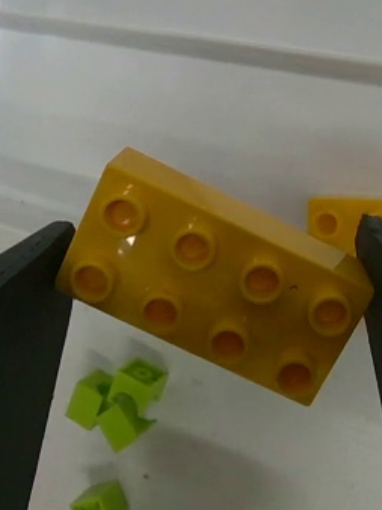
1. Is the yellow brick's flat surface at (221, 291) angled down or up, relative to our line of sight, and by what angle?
19° down
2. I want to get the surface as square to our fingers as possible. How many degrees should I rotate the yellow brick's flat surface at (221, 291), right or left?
turn it 1° right
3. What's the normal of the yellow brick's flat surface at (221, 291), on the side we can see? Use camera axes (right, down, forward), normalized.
[-0.09, 0.26, -0.96]
